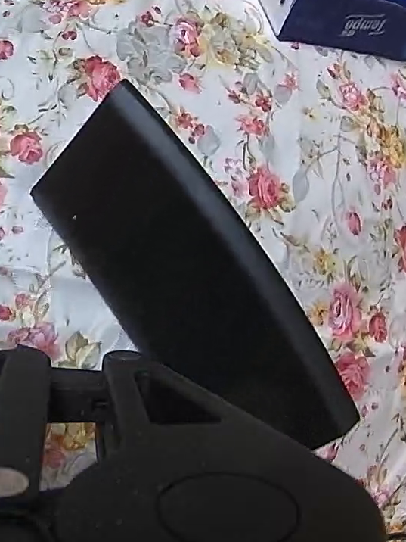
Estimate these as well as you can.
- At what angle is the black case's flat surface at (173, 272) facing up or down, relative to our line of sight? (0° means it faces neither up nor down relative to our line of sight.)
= 26° down
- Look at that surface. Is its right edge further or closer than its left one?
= closer
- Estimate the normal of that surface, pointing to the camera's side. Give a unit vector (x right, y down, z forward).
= (-0.40, 0.40, -0.82)
